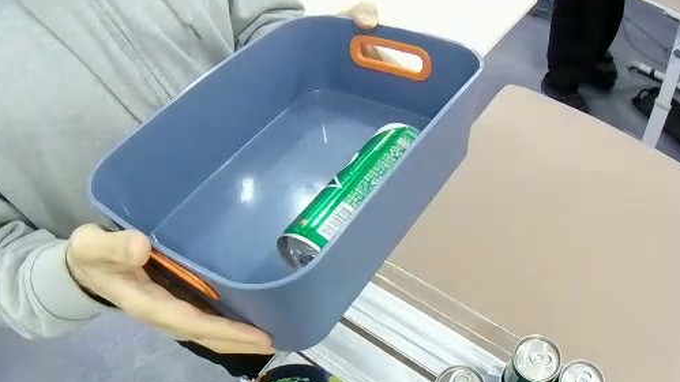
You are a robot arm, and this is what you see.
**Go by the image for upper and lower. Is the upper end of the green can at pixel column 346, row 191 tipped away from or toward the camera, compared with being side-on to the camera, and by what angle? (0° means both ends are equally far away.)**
away by 33°

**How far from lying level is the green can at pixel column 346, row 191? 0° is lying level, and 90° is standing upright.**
2°

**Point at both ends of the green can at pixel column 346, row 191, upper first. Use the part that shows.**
column 407, row 120 and column 286, row 262

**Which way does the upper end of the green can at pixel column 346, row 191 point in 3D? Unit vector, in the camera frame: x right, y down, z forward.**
x=0.55, y=-0.65, z=0.52

